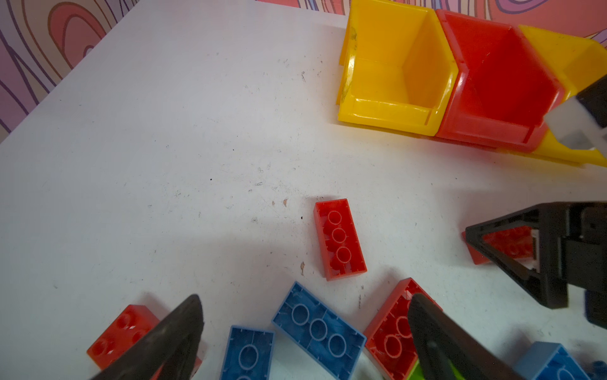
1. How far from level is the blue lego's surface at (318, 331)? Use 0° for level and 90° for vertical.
2 degrees
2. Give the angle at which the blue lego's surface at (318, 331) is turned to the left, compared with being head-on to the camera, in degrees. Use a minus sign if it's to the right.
-11
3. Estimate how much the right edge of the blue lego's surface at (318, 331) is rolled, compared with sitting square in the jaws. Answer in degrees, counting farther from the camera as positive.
7
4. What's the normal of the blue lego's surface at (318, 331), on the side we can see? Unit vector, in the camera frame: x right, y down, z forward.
x=0.12, y=-0.48, z=-0.87
